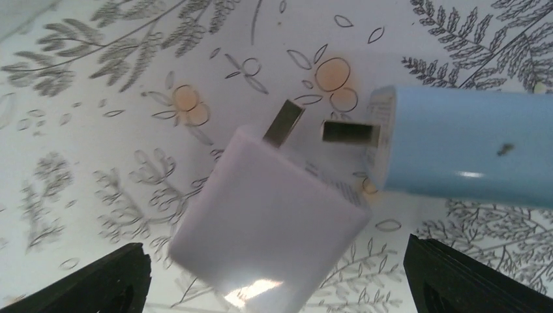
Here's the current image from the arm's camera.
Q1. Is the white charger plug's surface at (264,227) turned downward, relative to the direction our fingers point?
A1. nope

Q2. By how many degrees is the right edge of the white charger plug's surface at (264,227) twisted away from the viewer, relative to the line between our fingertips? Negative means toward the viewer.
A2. -7

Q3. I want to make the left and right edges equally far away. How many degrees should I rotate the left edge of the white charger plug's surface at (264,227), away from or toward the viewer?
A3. turn it toward the viewer by 12°

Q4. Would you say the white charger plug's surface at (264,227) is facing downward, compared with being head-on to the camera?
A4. yep

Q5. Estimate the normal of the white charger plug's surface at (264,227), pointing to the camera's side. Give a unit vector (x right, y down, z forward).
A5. x=-0.15, y=0.19, z=-0.97

